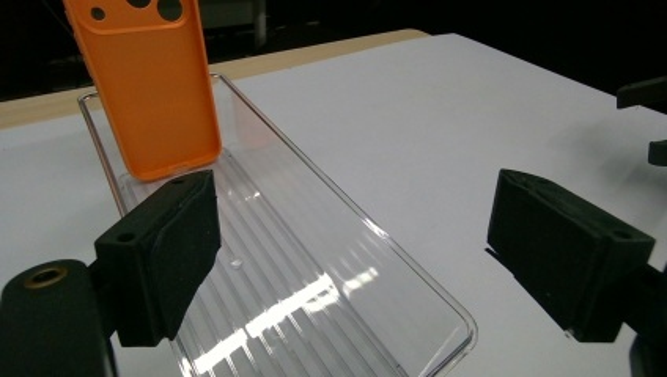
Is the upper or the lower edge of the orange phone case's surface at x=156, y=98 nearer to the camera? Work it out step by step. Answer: Normal (right, down, forward): [0.59, 0.48, -0.65]
Result: Upper
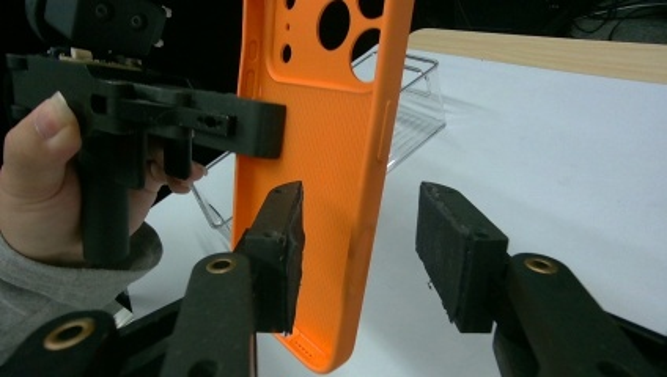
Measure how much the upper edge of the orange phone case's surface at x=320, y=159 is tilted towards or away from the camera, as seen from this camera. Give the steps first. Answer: Normal (right, down, forward): [-0.65, 0.09, -0.75]
Result: Towards by 2 deg
